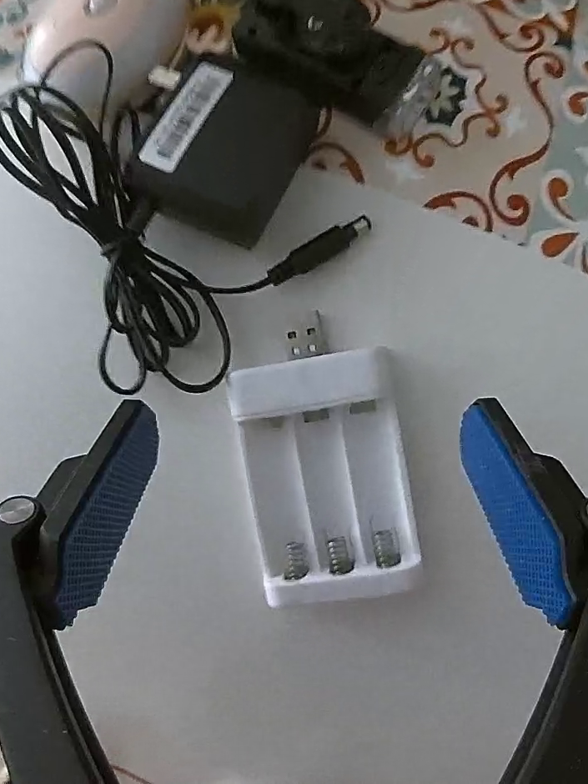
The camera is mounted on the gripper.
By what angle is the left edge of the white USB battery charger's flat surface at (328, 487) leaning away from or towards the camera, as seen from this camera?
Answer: Away by 5 deg.
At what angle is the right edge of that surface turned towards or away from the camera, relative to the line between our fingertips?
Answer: Towards by 7 deg.
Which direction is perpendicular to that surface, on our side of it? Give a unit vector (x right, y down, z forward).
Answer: (-0.15, 0.05, -0.99)
